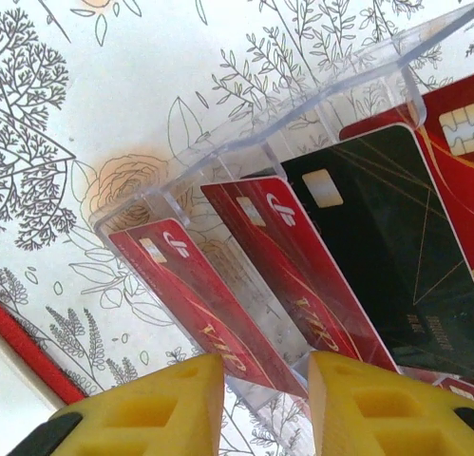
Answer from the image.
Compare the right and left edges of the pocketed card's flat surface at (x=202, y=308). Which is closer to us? Right
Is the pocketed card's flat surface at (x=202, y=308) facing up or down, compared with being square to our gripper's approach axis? Down
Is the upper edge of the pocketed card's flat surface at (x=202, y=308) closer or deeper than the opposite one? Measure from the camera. Closer
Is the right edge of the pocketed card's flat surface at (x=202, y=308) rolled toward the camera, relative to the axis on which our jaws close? Yes
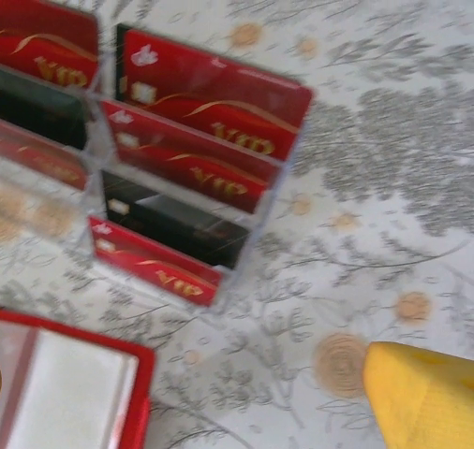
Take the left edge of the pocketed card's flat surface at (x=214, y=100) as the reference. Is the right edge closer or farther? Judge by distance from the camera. Closer
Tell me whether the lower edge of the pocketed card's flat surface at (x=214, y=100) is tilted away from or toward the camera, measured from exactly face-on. Away
